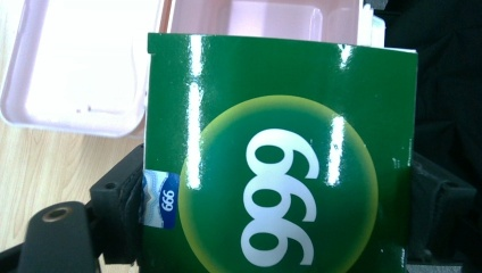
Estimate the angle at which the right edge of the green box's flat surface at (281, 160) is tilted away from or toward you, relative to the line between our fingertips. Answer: 1 degree toward.
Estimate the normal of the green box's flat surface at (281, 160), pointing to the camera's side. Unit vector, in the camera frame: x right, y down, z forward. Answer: [-0.01, 0.01, -1.00]
